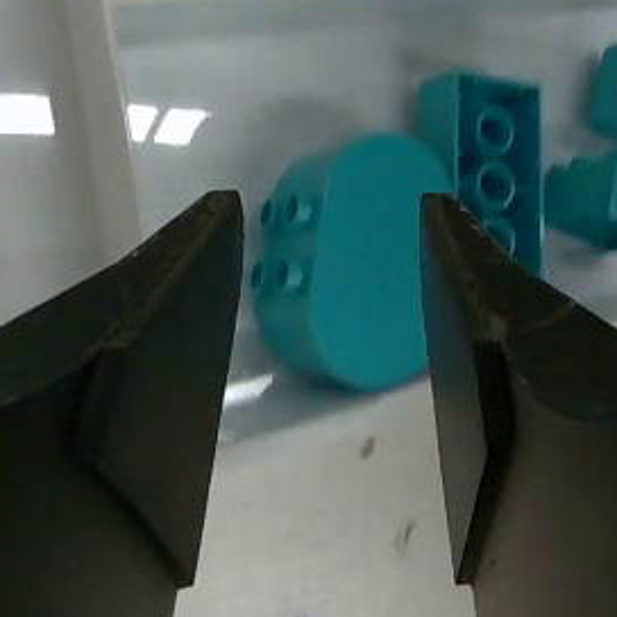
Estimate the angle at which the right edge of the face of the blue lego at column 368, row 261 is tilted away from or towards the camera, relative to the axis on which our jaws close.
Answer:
away by 29 degrees
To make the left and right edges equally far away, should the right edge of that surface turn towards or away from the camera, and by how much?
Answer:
turn it towards the camera by 28 degrees
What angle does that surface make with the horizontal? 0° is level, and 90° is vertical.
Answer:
1 degree
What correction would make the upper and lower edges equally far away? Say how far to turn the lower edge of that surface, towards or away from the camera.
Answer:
turn it away from the camera by 3 degrees
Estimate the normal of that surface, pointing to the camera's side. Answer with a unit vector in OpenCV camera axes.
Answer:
x=0.41, y=0.01, z=-0.91
